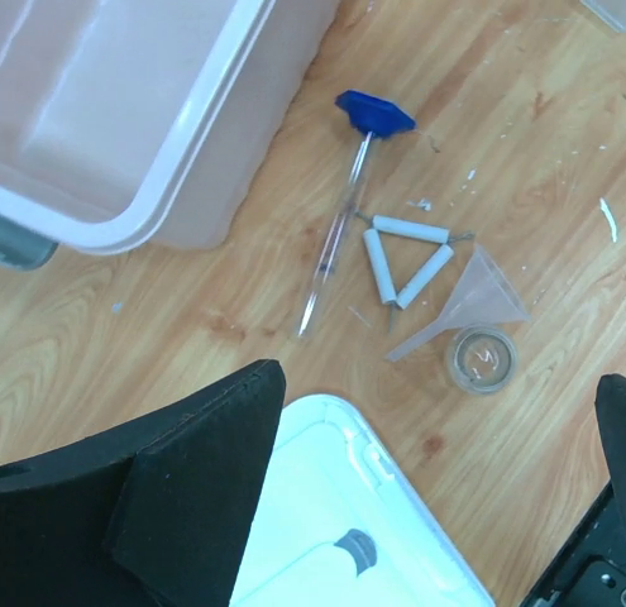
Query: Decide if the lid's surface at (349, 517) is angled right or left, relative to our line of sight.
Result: left
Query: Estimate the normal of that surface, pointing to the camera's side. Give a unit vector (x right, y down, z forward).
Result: [-0.23, -0.07, -0.97]
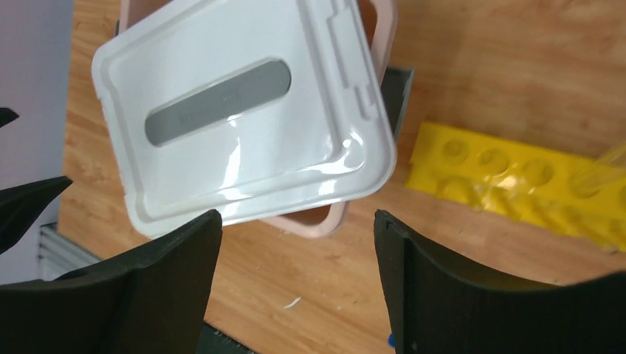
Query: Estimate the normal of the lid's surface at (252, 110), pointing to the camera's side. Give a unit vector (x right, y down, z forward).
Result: [-0.38, 0.11, -0.92]
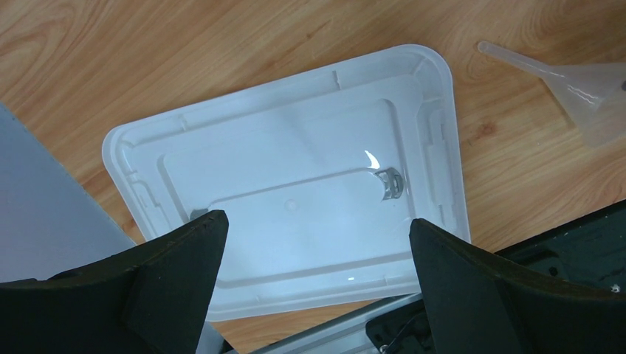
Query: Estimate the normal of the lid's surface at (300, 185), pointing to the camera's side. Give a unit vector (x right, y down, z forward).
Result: [-0.10, 0.39, -0.91]
